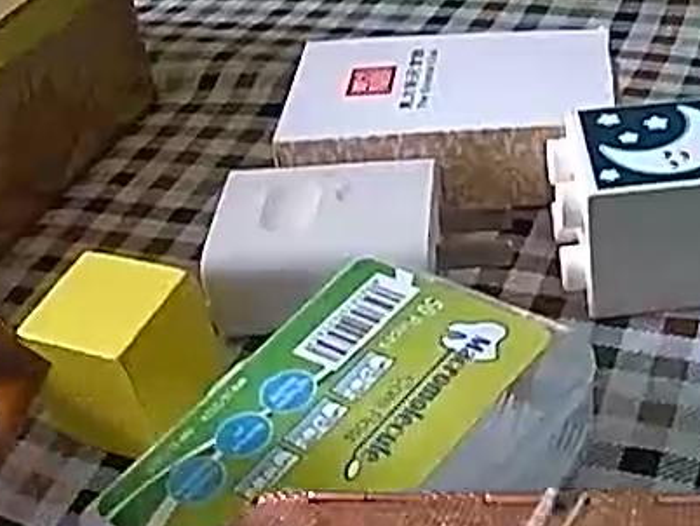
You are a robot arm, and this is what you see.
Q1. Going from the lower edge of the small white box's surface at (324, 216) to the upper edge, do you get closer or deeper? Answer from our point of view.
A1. Deeper.

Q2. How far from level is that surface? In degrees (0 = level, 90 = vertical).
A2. 2 degrees.

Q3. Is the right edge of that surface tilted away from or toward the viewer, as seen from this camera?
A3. Toward.

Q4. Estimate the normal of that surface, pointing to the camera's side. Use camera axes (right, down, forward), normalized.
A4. x=-0.17, y=-0.75, z=-0.64

